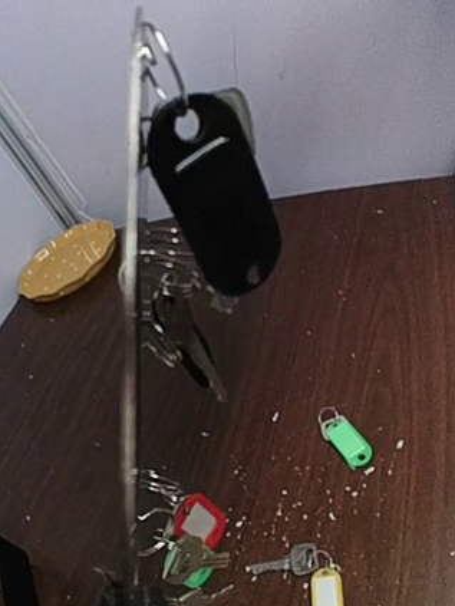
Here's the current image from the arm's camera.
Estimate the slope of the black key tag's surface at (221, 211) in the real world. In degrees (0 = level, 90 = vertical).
87°.
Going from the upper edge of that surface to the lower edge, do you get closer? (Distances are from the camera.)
No.
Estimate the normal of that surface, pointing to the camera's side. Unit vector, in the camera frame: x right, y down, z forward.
(0.11, 0.57, -0.81)
